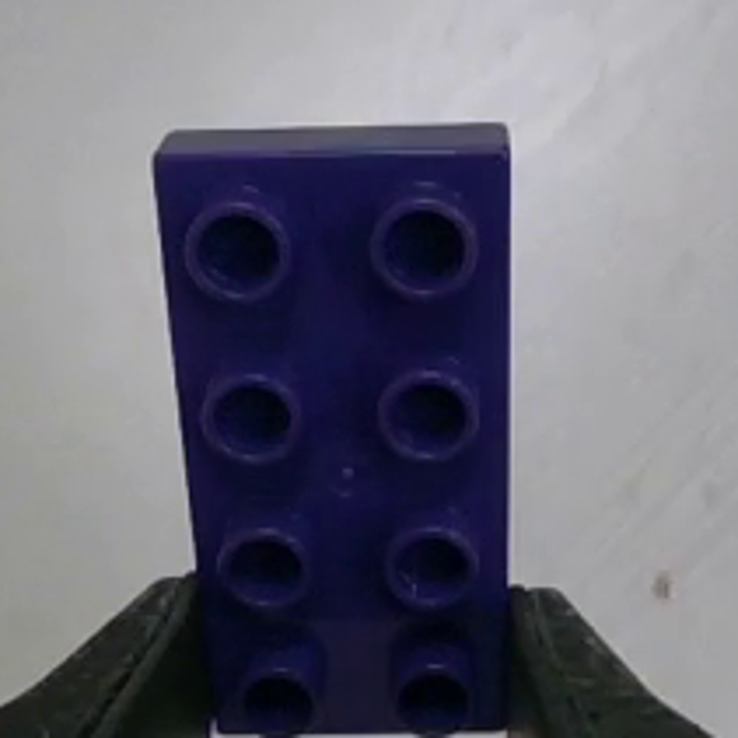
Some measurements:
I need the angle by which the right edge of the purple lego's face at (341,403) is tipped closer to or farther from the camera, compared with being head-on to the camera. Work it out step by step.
Normal (right, down, forward): (0.01, 0.38, -0.93)
Result: closer by 1°
